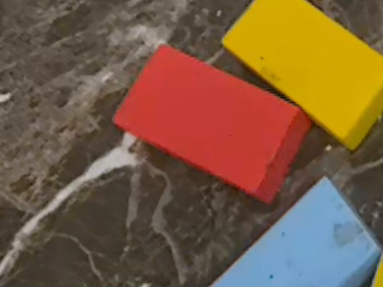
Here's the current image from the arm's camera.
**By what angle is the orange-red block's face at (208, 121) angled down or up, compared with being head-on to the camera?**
Up by 20 degrees

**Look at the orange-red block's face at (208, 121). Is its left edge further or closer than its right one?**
Further

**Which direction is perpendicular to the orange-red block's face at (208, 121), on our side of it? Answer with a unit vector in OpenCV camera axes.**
x=-0.40, y=-0.29, z=-0.87

